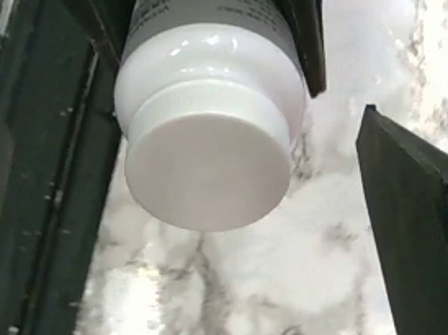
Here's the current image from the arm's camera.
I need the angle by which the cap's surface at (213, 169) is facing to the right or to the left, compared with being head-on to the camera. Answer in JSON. {"direction": "left", "degrees": 2}
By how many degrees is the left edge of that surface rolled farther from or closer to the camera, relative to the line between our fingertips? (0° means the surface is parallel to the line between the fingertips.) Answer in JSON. {"direction": "farther", "degrees": 2}
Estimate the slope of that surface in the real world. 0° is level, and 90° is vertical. 43°
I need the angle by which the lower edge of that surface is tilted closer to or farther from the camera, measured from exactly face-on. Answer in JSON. {"direction": "farther", "degrees": 39}
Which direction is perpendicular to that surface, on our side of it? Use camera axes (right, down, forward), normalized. x=-0.01, y=0.62, z=-0.78
